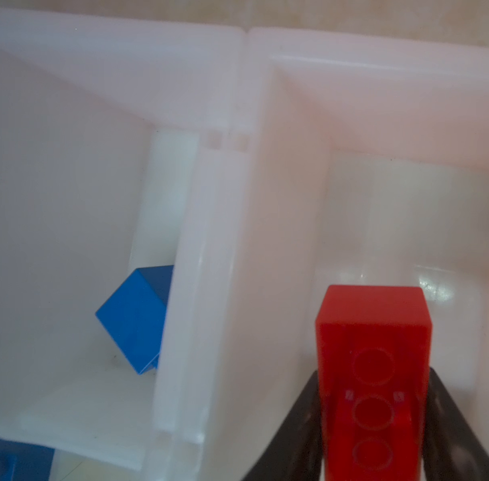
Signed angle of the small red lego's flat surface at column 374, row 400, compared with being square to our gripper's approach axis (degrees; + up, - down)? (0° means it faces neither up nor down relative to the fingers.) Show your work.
Normal (right, down, forward): [-0.41, 0.19, -0.89]
Fingers: [0.37, -0.48, 0.80]
Result: 18
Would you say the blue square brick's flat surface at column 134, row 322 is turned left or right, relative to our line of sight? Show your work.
Normal (right, down, forward): [-0.51, -0.04, -0.86]
Result: Left.
